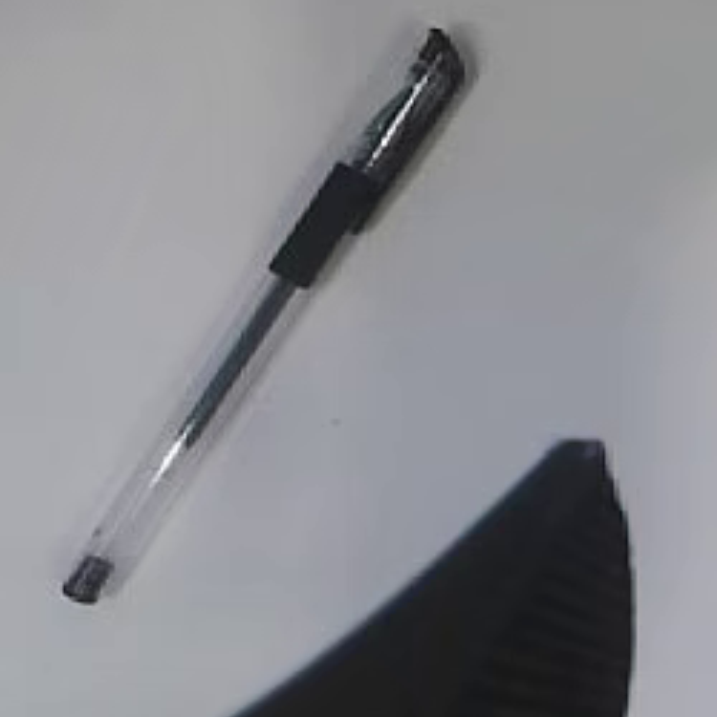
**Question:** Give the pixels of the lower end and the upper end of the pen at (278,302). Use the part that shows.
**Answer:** (72,599) and (458,43)

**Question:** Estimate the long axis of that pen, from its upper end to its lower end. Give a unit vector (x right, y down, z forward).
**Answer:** (-0.52, 0.83, 0.22)

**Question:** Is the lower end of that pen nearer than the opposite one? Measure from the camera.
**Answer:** no

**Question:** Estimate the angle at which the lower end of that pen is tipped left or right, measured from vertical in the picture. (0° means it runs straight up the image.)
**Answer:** left by 35°

